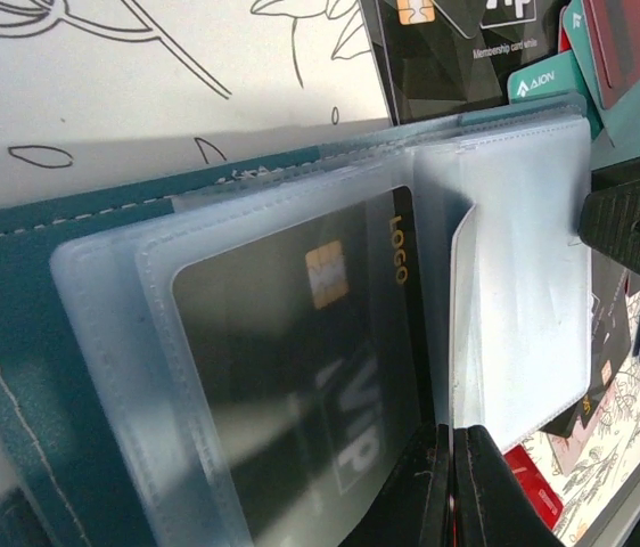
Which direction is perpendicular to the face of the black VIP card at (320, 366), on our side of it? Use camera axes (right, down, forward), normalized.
(0.61, 0.15, -0.78)
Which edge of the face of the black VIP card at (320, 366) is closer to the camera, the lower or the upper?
upper
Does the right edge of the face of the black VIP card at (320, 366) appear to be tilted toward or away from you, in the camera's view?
away
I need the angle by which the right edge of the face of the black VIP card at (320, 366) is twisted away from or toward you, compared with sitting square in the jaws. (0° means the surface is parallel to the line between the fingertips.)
away by 53°
